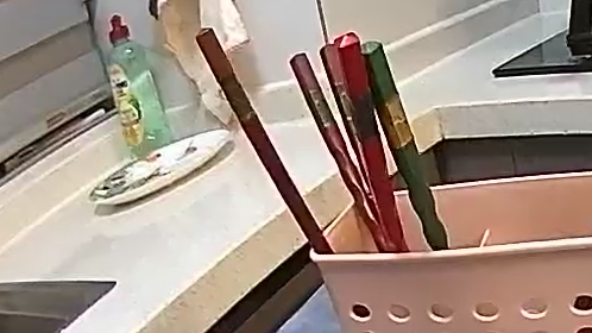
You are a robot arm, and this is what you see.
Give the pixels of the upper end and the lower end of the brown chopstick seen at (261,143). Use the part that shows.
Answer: (202,29) and (326,255)
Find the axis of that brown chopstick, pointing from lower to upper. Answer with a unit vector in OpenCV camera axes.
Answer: [-0.50, -0.84, -0.23]
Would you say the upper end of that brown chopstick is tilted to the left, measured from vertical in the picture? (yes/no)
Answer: yes
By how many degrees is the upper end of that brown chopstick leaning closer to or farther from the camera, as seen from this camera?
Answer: 11° closer to the camera
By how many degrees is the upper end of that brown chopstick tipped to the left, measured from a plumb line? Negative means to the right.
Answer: 12
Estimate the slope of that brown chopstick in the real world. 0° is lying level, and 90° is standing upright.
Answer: 78°
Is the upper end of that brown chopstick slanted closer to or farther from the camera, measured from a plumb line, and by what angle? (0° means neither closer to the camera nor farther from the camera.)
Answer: 2° farther from the camera
